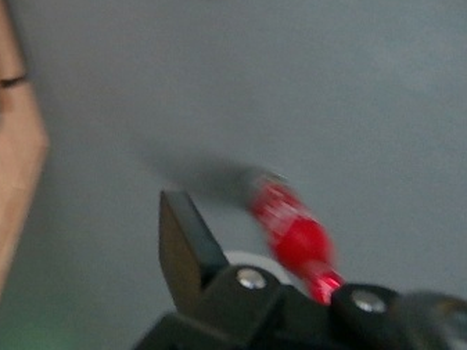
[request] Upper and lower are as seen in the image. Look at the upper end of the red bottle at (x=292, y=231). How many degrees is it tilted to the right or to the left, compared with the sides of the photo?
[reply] Left by 31°.
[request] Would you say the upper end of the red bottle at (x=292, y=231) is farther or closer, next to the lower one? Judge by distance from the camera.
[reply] Farther.
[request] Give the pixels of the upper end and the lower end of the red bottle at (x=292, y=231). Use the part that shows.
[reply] (x=255, y=170) and (x=334, y=300)
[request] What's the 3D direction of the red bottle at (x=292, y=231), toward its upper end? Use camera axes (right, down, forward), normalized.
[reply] x=-0.24, y=-0.51, z=0.83
